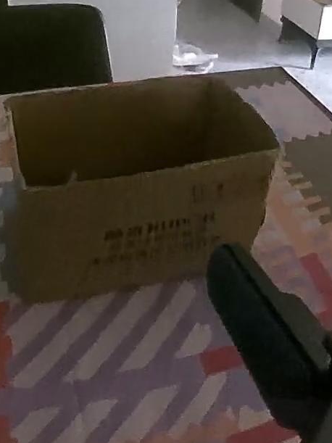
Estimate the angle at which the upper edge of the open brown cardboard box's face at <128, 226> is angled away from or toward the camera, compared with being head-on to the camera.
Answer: Toward the camera by 48°.
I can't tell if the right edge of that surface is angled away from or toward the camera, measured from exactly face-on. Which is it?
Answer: Away from the camera.
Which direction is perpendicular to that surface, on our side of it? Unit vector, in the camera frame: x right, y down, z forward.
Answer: (0.31, 0.71, -0.63)
